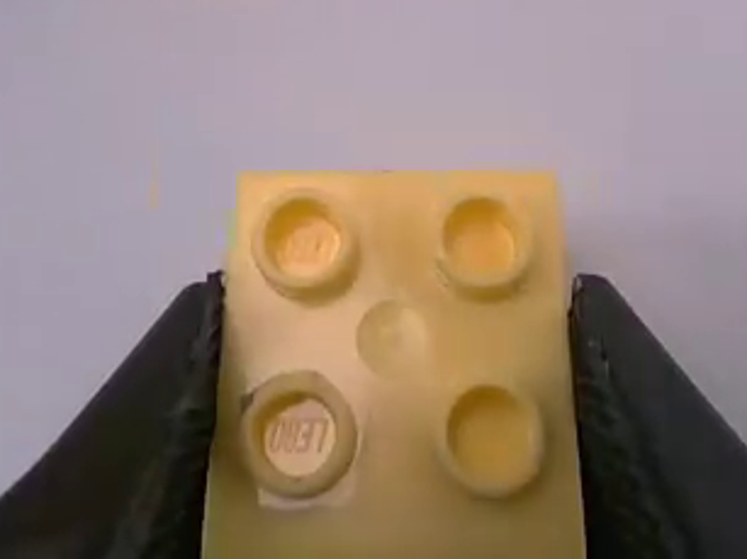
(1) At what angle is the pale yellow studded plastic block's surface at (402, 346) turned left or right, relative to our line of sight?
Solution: 3° left
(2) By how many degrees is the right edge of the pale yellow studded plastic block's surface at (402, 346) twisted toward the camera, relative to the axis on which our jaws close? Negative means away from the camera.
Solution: 2
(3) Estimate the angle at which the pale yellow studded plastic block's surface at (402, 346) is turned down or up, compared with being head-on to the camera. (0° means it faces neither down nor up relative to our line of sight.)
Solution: 8° up
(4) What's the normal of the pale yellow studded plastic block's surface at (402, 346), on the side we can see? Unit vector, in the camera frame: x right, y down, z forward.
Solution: [-0.08, -0.20, -0.98]
